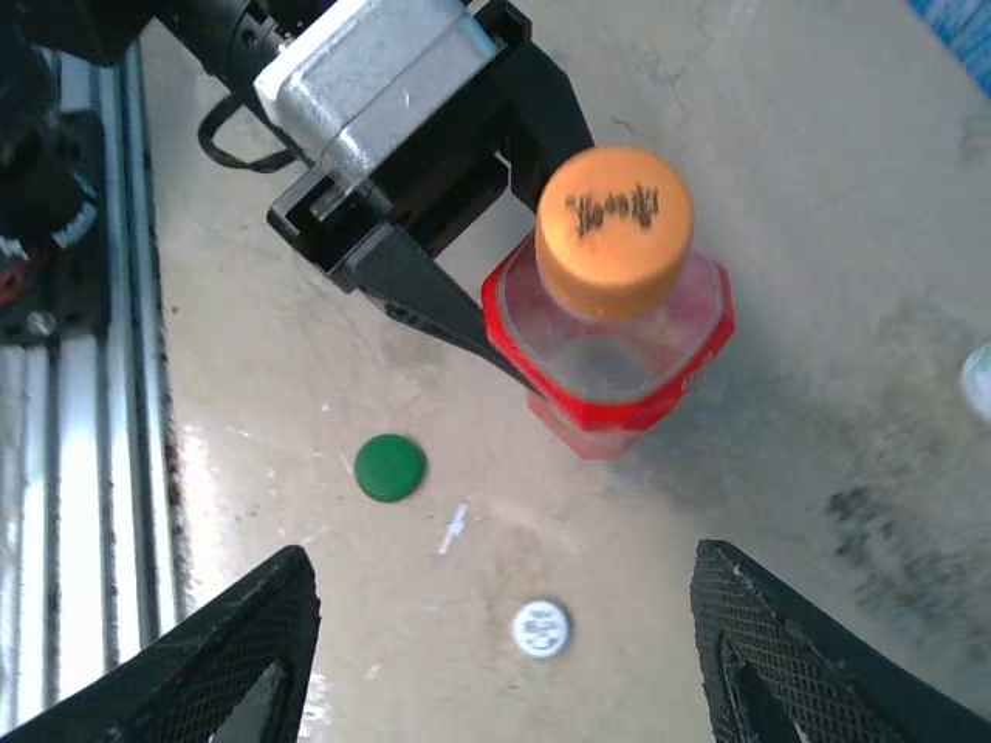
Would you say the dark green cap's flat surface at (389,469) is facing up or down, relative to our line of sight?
up
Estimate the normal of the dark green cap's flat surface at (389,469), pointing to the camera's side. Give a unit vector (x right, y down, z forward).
[0.07, -0.34, -0.94]
